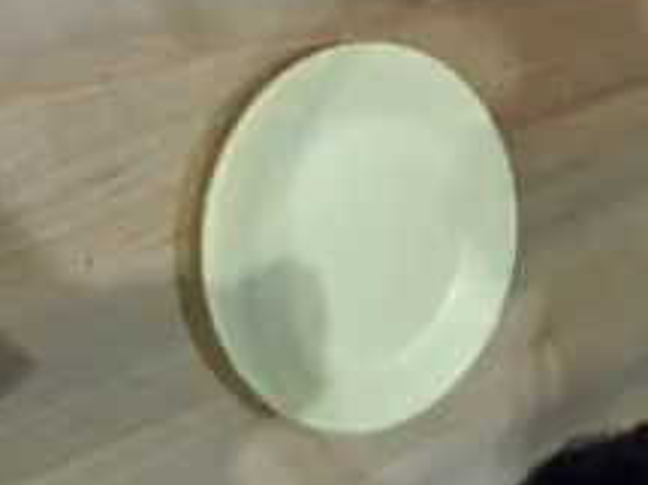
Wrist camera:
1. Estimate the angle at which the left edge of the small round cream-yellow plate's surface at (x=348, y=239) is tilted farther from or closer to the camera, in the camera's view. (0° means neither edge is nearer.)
34 degrees closer to the camera
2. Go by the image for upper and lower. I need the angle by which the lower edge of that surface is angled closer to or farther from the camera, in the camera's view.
10 degrees farther from the camera
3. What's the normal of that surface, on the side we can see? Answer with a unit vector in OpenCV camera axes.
x=0.54, y=0.15, z=-0.83
